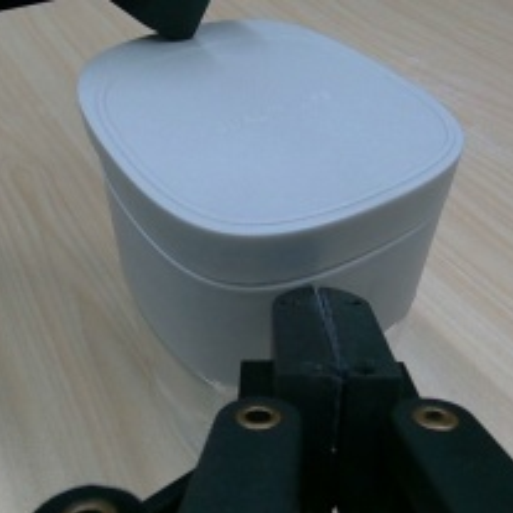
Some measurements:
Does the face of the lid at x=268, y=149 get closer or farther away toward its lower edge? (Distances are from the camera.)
closer
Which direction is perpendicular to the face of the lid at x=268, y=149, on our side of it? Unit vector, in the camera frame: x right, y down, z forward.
[-0.01, -0.70, -0.72]
